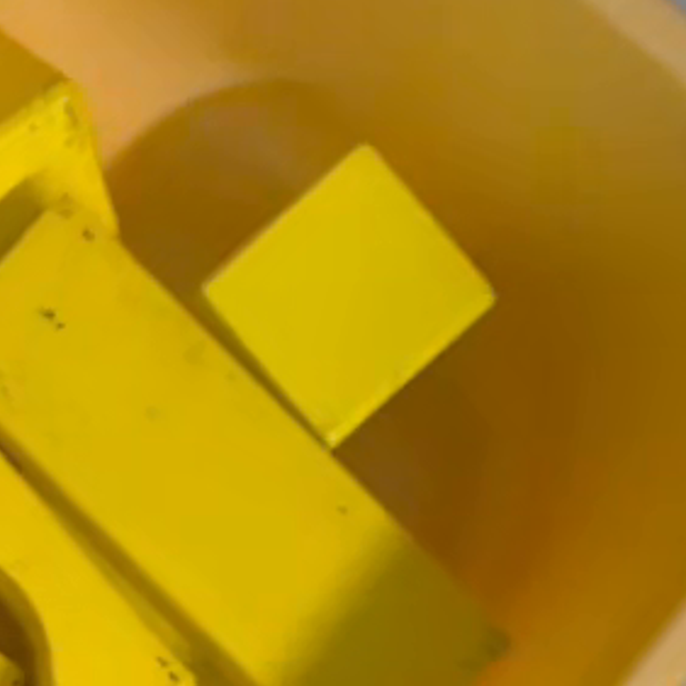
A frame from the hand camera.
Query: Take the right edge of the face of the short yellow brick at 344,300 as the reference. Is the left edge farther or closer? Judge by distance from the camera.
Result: Closer.
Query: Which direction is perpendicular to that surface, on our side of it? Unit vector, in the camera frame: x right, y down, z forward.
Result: (0.28, -0.22, -0.93)
